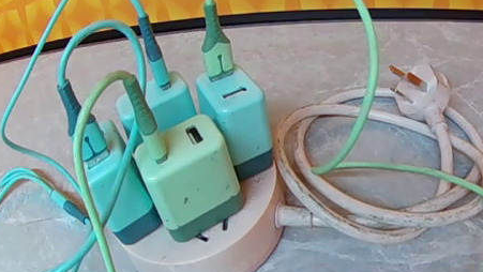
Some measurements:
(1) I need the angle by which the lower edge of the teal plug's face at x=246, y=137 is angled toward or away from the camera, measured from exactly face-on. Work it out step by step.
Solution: Normal (right, down, forward): x=0.34, y=0.53, z=-0.77
Result: 35° away
